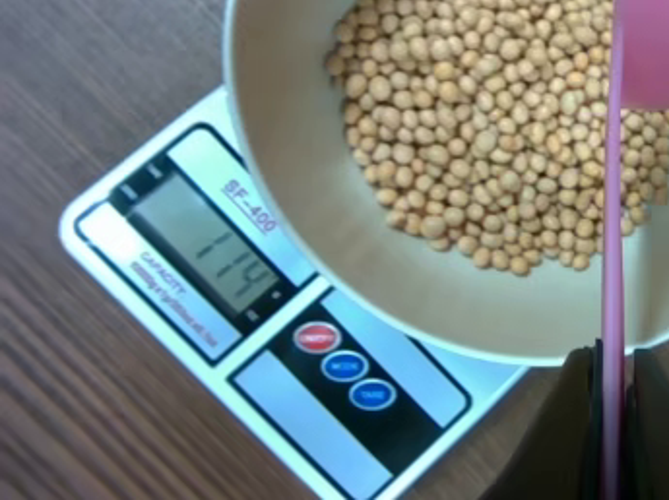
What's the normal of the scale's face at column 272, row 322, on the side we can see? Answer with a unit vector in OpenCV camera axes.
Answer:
x=-0.23, y=0.12, z=-0.96
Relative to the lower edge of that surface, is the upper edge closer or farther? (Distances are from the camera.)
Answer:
Closer.
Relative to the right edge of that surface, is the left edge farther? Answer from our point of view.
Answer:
Yes.
